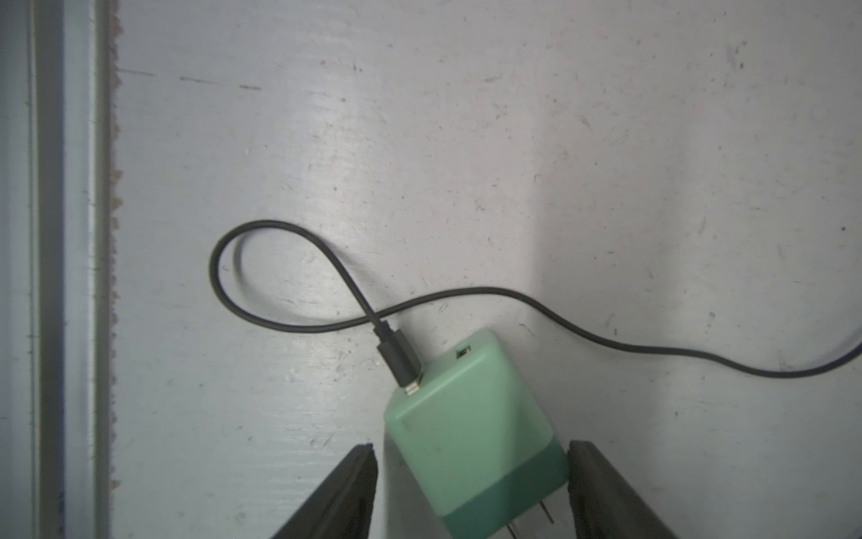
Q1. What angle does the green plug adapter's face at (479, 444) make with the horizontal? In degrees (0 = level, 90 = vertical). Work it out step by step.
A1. Normal (right, down, forward): (-0.03, -0.03, -1.00)
Up: (0.04, 0.04, -1.00)
Result: 5 degrees.

